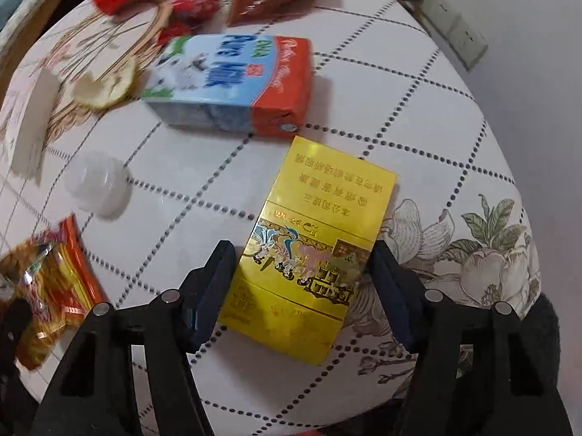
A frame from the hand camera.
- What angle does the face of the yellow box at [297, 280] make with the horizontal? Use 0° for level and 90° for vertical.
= 2 degrees
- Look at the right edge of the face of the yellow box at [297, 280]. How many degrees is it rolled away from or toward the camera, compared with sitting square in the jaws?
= 2 degrees toward the camera
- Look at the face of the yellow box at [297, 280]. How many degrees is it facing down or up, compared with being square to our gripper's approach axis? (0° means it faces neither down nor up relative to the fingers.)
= 30 degrees up
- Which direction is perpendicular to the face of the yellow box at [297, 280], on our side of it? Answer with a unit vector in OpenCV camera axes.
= [-0.06, -0.11, -0.99]
